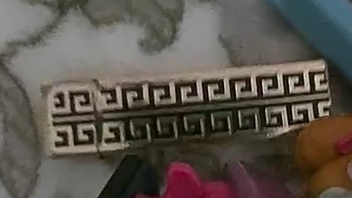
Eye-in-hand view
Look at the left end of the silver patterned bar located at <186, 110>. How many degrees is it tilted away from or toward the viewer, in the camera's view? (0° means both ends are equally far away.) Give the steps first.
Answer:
Ends: left <42, 127>; right <331, 89>
Axis, right to left (right, down, forward): x=-0.99, y=0.13, z=0.03
Result: Away from the viewer by 1 deg.
